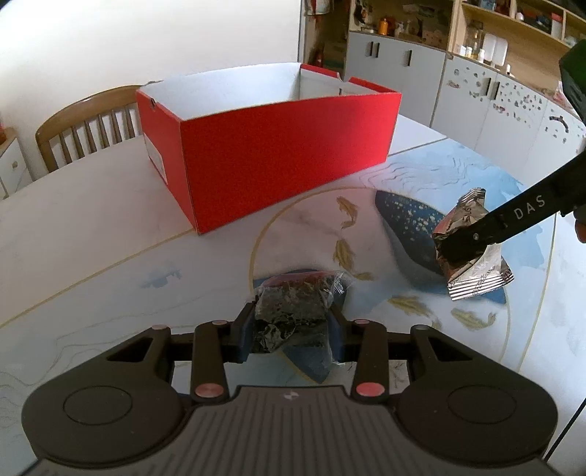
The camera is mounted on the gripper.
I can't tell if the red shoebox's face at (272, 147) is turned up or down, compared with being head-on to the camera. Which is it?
Down

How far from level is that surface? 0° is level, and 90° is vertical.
87°

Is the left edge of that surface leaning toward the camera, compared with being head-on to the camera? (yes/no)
Yes

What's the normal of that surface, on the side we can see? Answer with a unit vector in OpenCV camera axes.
[0.60, 0.61, -0.52]

